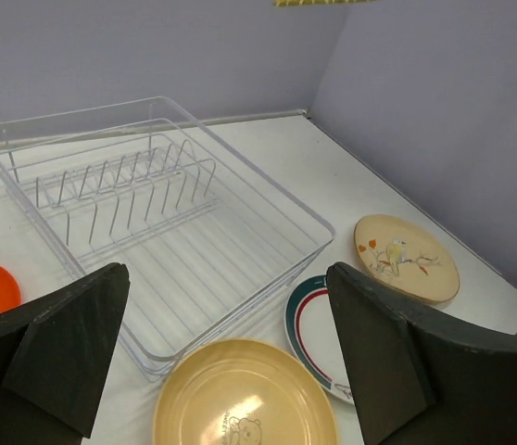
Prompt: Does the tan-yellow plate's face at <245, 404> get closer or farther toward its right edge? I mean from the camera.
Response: Farther.

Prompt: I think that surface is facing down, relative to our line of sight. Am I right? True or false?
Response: False.

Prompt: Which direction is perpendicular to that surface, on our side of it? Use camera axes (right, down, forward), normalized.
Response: [0.28, -0.67, -0.69]

